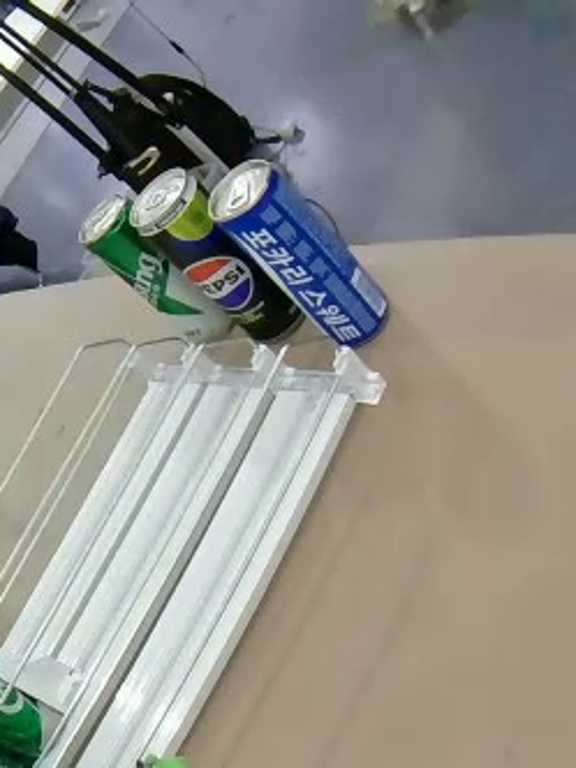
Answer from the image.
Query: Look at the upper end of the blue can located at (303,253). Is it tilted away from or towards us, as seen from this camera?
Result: Towards.
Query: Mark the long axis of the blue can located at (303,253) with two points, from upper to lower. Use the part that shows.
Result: (227,174) and (376,334)
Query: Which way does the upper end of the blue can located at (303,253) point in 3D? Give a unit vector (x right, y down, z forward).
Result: (-0.60, -0.59, -0.54)
